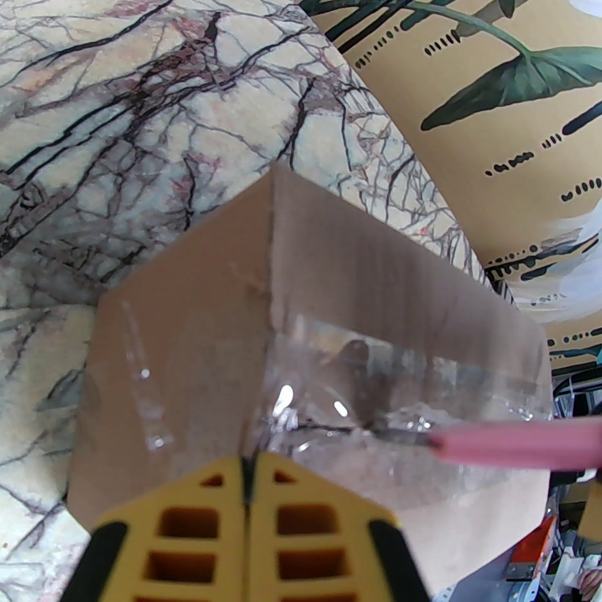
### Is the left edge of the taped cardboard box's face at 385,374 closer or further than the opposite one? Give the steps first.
Normal (right, down, forward): [0.65, -0.17, -0.74]
Result: Closer

